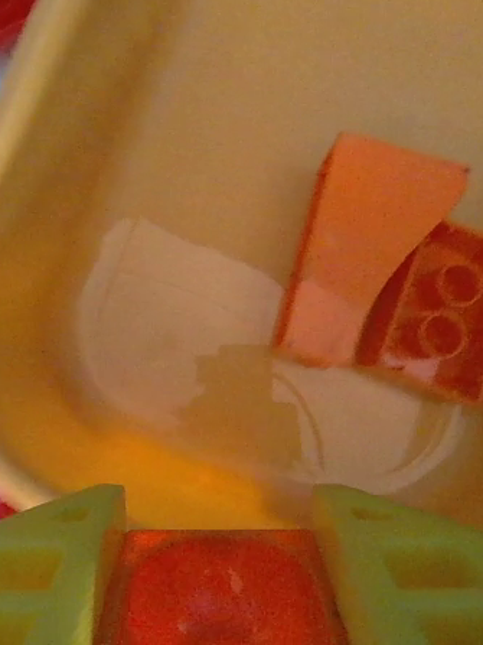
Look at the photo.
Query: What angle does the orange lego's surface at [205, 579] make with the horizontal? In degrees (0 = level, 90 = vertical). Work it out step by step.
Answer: Normal (right, down, forward): (0.03, -0.63, -0.77)
Up: (0.01, -0.10, -1.00)
Result: 34°
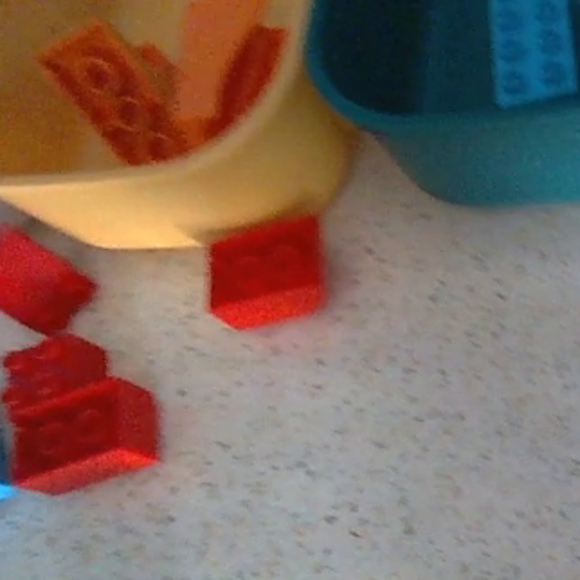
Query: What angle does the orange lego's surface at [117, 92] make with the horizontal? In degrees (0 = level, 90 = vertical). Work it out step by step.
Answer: Normal (right, down, forward): (-0.16, 0.12, -0.98)
Up: (-0.52, -0.45, -0.73)
Result: 42°
